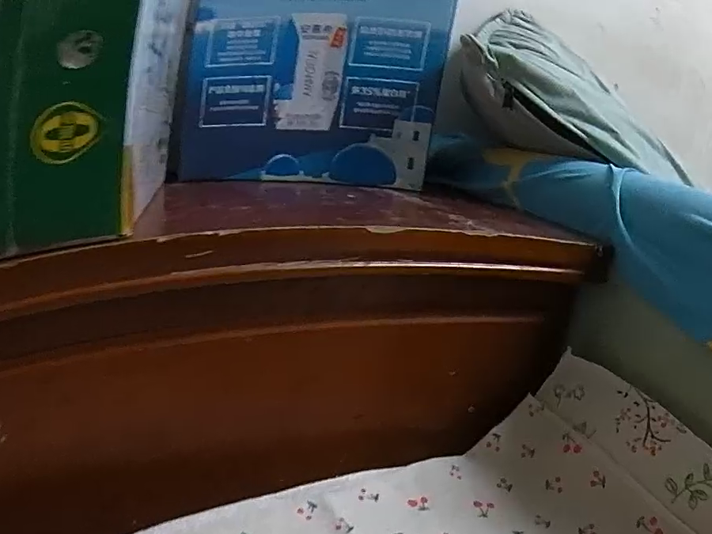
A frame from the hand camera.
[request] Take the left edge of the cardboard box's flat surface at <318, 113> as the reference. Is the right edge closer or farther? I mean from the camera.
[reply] closer
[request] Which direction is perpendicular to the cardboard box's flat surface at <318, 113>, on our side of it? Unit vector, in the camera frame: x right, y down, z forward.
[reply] [-0.11, 0.22, -0.97]
